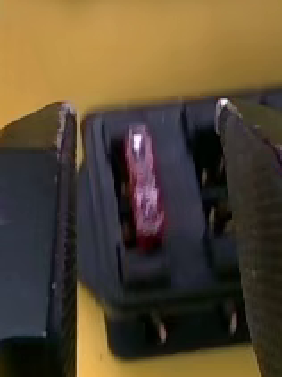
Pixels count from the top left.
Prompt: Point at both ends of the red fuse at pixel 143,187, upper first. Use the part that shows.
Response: 134,125 and 152,250

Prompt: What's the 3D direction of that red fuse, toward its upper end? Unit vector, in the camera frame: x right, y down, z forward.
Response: [-0.13, -0.96, 0.25]

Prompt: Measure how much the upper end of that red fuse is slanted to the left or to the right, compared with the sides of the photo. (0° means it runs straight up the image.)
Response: 8° left

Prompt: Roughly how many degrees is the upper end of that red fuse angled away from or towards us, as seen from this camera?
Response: 15° away

